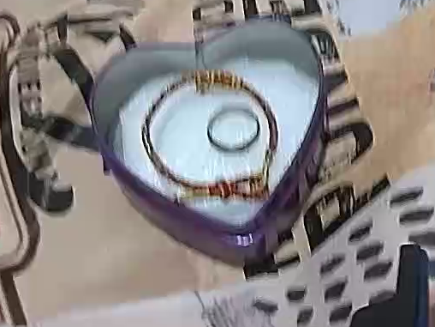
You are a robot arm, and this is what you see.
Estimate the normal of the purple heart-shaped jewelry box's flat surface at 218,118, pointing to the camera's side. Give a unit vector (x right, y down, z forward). [-0.12, -0.53, -0.84]
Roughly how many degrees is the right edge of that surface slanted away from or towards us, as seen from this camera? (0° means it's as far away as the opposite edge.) towards us by 8 degrees
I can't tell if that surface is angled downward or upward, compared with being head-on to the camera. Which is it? upward
